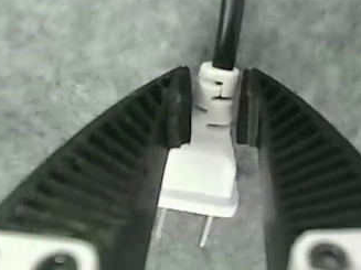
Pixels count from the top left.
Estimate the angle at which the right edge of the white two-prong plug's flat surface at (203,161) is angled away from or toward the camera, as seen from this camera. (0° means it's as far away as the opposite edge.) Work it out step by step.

Normal (right, down, forward): (-0.04, 0.41, -0.91)
Result: 0°

